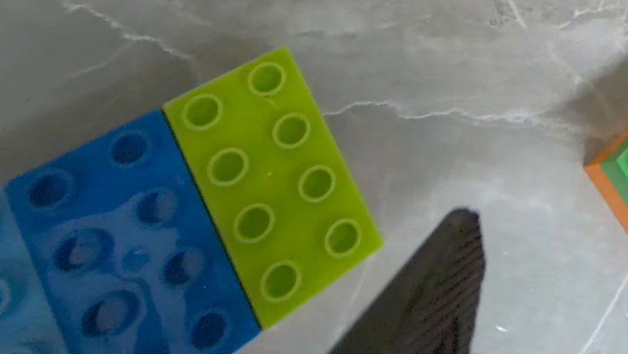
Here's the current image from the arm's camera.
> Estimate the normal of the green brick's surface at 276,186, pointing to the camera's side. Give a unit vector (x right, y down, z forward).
[-0.13, -0.05, -0.99]
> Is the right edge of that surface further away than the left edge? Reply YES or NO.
NO
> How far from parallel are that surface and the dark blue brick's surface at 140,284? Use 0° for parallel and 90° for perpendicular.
3 deg
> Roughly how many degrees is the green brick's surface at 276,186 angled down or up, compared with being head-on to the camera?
3 deg up
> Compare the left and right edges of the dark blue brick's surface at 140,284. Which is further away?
left
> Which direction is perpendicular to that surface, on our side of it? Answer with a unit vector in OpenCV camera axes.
[-0.09, -0.09, -0.99]
